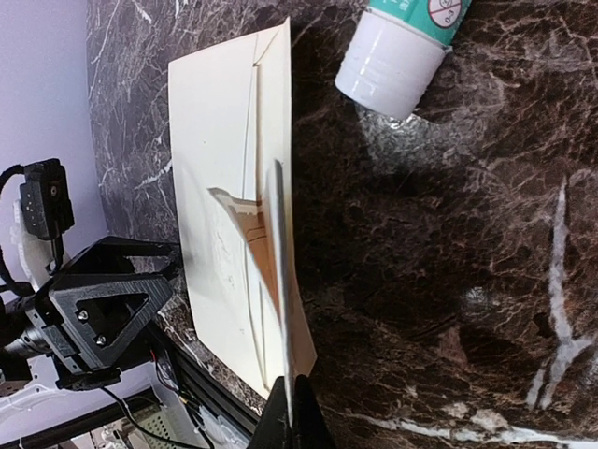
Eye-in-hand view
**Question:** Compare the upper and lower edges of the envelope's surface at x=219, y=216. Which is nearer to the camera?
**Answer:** Upper.

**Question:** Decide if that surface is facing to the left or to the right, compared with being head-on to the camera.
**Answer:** Left.

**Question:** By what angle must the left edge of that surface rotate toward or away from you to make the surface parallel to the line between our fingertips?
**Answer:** Turn it 48 degrees toward me.

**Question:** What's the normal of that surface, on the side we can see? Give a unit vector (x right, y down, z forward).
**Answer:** x=-0.72, y=0.22, z=-0.65

